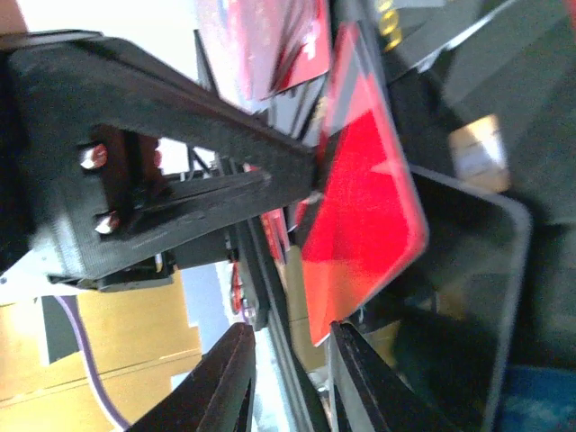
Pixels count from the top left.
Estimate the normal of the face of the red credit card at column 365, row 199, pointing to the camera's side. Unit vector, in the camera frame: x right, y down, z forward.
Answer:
[-0.97, 0.12, -0.19]
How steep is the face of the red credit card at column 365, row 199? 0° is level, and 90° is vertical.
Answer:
6 deg
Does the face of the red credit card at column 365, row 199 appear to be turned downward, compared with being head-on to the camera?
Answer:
yes
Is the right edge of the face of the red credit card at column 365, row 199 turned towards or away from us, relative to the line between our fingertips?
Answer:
towards
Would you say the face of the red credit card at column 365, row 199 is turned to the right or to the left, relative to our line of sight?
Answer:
left
